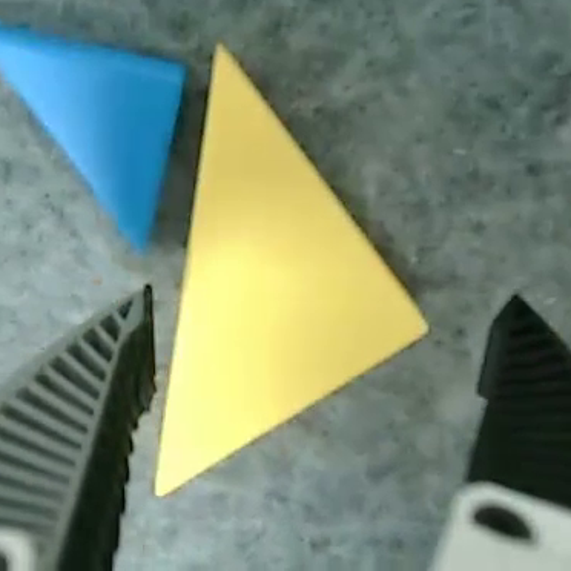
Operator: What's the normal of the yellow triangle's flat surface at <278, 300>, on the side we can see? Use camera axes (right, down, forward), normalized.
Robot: [0.07, 0.47, -0.88]
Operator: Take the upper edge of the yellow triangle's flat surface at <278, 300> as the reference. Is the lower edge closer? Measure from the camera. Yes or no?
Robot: No.
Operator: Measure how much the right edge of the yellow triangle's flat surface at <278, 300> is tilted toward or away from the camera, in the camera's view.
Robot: Away by 4°.
